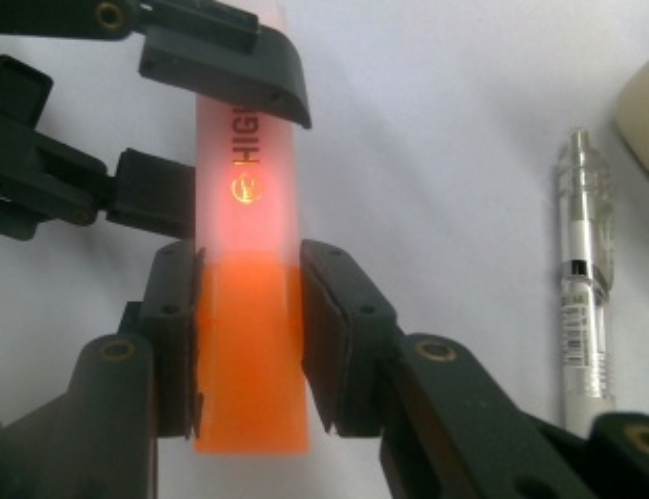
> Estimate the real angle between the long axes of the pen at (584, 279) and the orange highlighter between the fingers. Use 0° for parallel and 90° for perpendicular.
16°
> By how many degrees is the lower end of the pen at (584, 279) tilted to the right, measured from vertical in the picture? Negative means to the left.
0
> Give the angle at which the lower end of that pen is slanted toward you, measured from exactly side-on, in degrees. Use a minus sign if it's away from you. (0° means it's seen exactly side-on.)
23
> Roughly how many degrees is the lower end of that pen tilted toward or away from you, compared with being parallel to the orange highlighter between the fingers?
13° toward
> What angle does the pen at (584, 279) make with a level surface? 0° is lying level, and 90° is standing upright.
1°
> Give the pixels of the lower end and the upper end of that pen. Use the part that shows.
(586, 435) and (584, 129)
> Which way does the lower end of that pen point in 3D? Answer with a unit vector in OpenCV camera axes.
x=-0.17, y=0.91, z=-0.37
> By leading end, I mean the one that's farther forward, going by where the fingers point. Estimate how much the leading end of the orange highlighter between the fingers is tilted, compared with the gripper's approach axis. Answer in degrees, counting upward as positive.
58
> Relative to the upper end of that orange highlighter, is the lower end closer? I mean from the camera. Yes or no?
yes
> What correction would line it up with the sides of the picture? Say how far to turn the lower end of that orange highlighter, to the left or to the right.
turn it 1° left
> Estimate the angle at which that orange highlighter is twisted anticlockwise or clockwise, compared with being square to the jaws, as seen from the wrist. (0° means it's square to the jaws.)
0°
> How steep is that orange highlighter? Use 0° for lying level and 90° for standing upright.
6°
